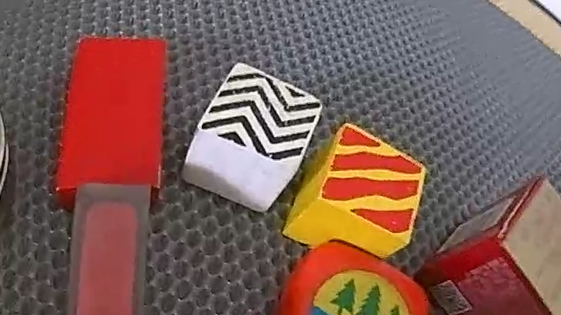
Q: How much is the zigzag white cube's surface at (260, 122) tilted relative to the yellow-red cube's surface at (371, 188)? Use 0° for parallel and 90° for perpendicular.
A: 2 degrees
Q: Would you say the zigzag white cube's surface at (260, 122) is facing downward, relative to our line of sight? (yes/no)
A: no
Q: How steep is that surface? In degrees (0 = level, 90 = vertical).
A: 5 degrees
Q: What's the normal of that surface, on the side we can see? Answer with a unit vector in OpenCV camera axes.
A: x=0.29, y=-0.41, z=-0.86
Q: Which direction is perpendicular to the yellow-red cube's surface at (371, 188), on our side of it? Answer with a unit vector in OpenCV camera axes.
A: x=0.26, y=-0.43, z=-0.87
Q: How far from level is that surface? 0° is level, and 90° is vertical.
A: 5 degrees
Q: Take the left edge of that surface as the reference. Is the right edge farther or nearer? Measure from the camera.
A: farther
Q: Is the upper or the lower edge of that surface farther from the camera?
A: the upper edge
